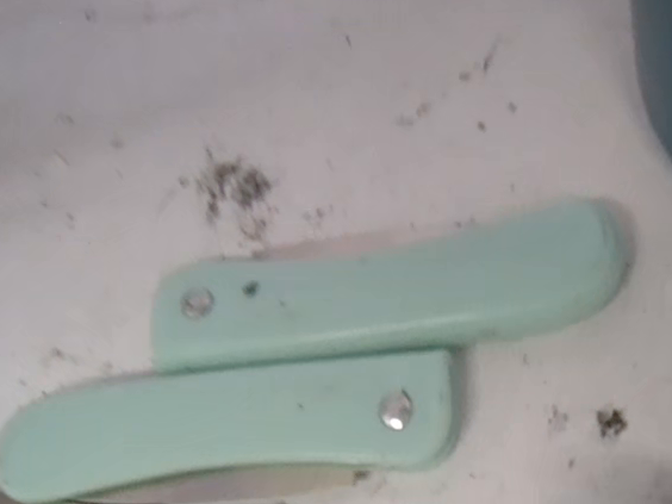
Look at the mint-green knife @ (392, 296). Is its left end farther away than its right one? yes
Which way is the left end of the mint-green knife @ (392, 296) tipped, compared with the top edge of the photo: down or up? down
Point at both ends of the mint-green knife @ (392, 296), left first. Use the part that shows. (146, 331) and (627, 263)
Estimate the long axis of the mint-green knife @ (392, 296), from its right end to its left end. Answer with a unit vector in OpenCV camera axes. [-0.95, 0.16, 0.27]
